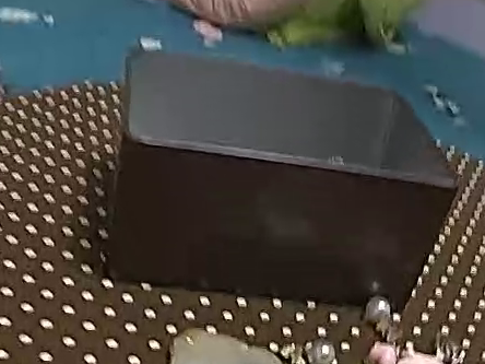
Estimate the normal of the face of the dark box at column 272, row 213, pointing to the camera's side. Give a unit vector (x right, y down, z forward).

[0.11, 0.53, -0.84]

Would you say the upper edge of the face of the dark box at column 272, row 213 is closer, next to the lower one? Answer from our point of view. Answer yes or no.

yes

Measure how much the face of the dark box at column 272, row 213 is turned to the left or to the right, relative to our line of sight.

right by 10 degrees

